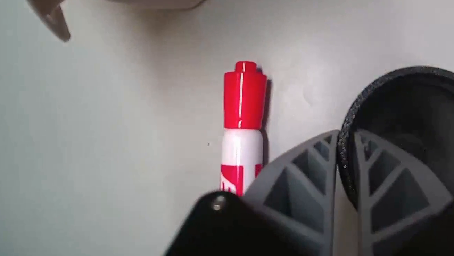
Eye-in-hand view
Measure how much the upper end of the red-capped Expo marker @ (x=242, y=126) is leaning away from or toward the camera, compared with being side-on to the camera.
Away by 1 deg
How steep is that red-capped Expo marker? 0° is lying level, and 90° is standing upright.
0 deg
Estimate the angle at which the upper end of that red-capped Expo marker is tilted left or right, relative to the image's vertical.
Right by 1 deg
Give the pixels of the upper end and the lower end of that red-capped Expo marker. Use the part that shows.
(x=244, y=61) and (x=241, y=195)
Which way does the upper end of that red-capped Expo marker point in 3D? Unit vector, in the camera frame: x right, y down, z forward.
(0.01, -1.00, 0.01)
